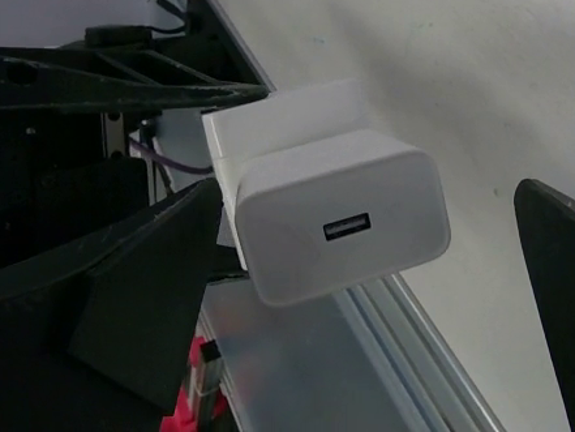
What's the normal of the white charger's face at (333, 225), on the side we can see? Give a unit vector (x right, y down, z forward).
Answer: (0.05, 0.30, -0.95)
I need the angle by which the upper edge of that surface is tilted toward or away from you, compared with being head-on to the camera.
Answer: 18° toward me
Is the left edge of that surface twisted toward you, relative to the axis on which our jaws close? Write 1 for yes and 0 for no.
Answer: 1
